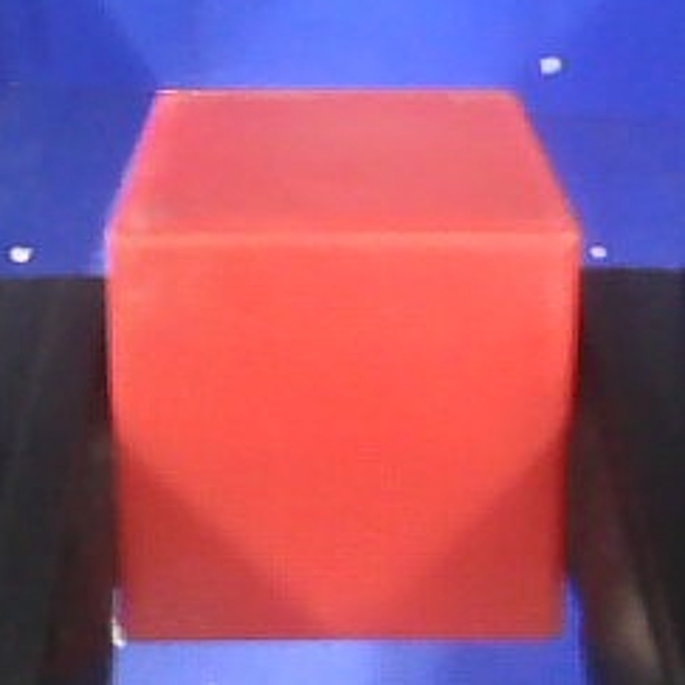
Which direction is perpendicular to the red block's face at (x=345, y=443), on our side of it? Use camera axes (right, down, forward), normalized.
[0.03, 0.50, -0.87]

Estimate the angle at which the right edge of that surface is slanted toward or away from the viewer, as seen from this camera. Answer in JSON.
{"direction": "away", "degrees": 2}

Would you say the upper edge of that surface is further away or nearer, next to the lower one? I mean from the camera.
nearer

